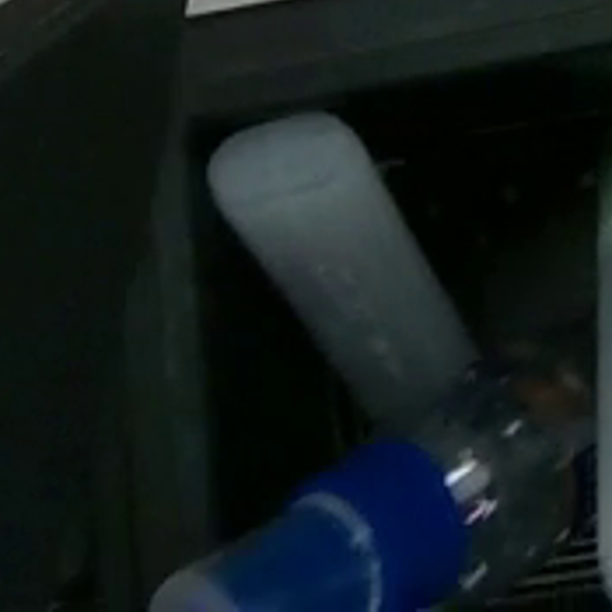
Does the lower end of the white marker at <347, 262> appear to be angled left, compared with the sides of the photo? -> No.
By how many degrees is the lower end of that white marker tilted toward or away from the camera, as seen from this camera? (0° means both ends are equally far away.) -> Away by 40°.
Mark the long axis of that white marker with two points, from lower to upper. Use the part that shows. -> <443, 411> and <254, 120>
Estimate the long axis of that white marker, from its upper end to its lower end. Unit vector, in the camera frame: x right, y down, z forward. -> [0.45, 0.62, 0.64]
